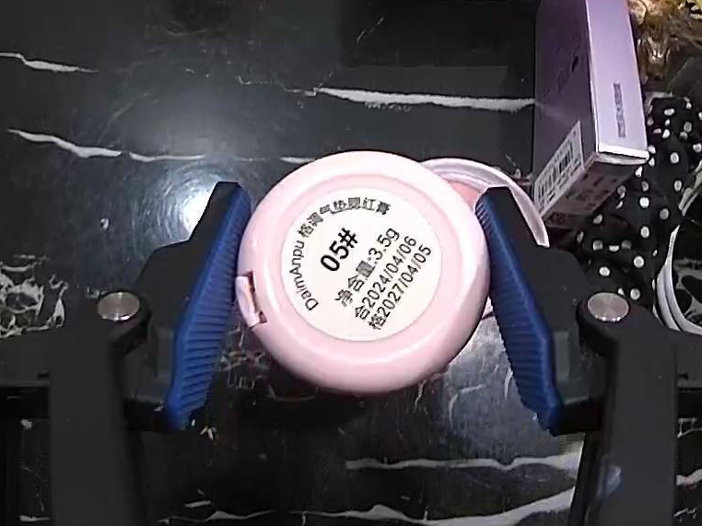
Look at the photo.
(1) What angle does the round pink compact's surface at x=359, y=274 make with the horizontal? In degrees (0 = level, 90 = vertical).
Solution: 6 degrees
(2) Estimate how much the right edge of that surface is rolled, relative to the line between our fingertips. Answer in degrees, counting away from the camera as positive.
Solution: 0
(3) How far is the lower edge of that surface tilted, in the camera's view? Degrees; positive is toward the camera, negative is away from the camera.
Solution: 10
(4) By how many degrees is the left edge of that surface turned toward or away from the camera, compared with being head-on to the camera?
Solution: 1 degree toward
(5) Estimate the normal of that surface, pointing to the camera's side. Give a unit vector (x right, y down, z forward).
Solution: [0.00, -0.19, -0.98]
